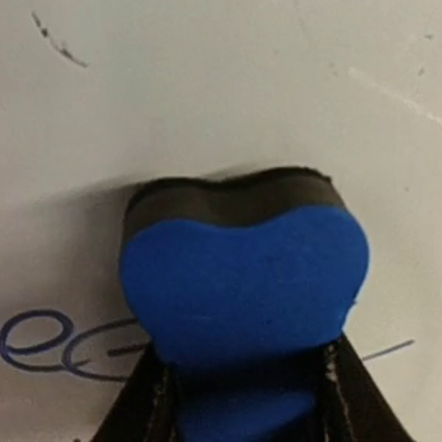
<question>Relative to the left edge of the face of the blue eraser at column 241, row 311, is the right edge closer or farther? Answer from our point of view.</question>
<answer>farther</answer>
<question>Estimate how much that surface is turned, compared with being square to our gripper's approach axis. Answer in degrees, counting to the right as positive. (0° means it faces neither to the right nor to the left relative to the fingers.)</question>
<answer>8</answer>
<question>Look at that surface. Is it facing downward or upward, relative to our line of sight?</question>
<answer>down</answer>
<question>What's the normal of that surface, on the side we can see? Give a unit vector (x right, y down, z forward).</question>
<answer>[0.10, 0.41, -0.91]</answer>
